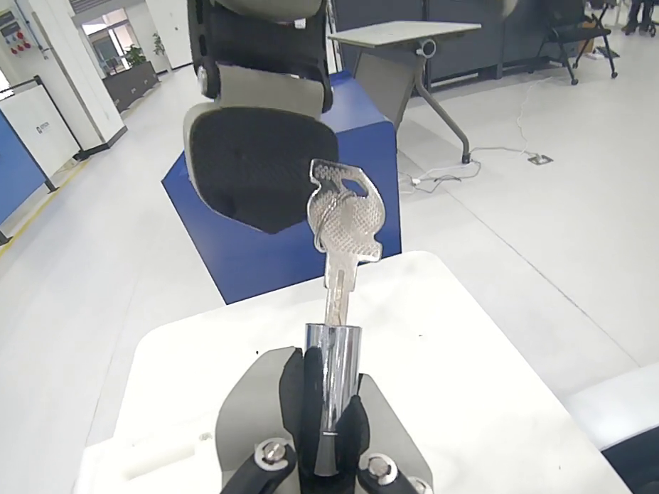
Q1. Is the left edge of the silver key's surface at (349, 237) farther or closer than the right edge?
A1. closer

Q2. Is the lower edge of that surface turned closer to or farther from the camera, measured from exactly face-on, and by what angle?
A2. 15 deg closer

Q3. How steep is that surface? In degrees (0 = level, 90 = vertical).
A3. 54 deg

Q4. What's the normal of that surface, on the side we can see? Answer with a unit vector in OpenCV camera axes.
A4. x=0.21, y=-0.22, z=-0.95

